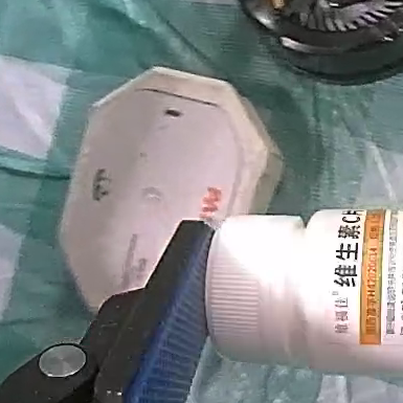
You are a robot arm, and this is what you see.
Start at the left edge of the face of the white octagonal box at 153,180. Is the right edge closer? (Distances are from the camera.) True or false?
True
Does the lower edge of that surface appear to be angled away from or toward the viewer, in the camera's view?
Toward
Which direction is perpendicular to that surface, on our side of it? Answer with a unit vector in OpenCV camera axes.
x=-0.36, y=-0.11, z=-0.93
